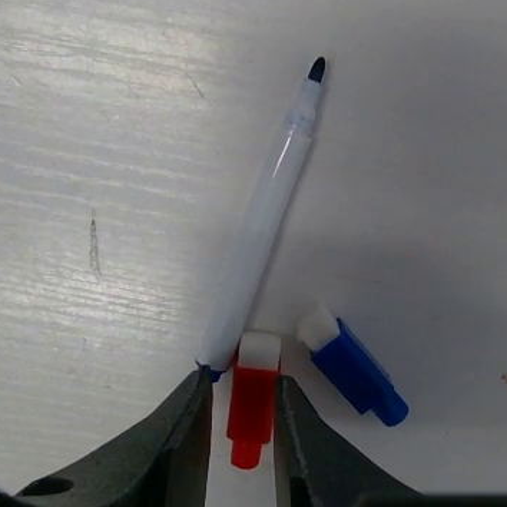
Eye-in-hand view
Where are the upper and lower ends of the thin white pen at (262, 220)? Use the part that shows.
(322, 57) and (207, 370)

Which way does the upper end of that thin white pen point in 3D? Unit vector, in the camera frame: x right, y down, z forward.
x=0.34, y=-0.90, z=-0.27

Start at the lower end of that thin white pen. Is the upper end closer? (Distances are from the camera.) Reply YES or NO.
YES

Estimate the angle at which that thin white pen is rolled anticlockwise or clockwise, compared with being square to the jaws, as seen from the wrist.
Clockwise by 22 degrees.

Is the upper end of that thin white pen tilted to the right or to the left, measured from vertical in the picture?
To the right.

